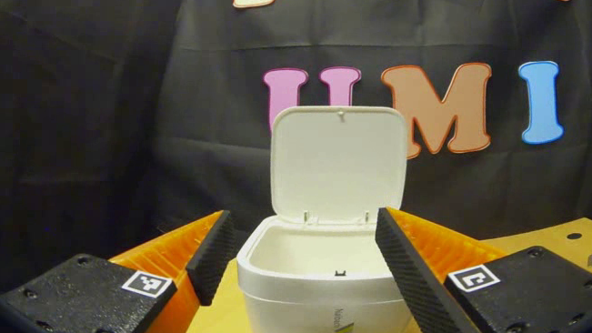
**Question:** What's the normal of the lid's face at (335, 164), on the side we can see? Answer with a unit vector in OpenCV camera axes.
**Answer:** [-0.06, 0.30, -0.95]

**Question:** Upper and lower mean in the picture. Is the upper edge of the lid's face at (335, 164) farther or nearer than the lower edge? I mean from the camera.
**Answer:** nearer

